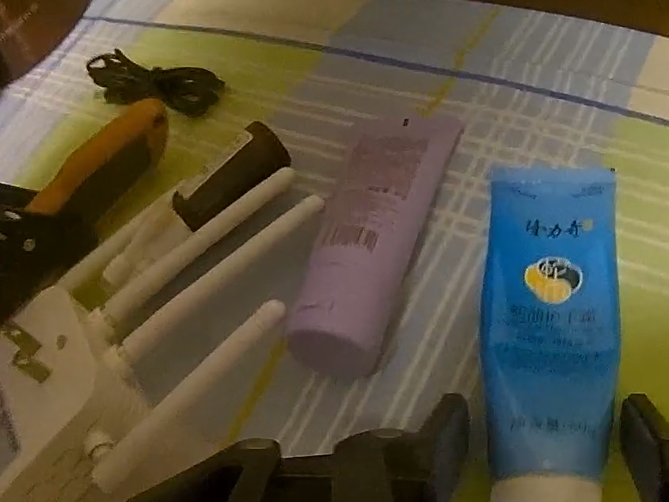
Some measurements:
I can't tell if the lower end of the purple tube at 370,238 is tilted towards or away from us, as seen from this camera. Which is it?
towards
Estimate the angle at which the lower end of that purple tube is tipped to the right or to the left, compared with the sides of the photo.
left by 20°
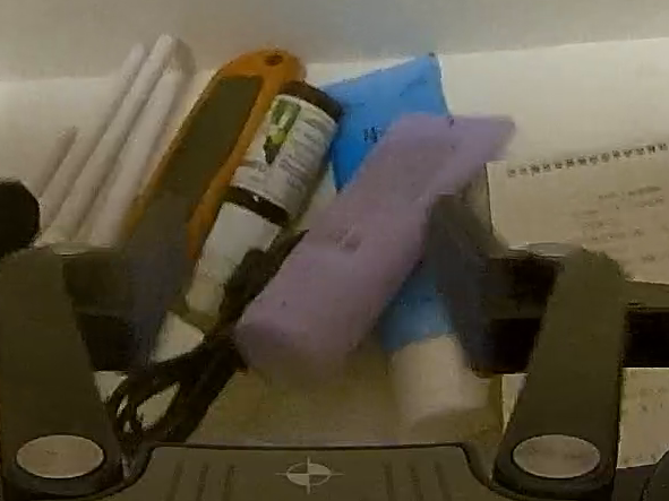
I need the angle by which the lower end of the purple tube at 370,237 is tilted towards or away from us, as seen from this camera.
towards by 29°
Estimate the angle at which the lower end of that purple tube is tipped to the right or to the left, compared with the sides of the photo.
left by 35°
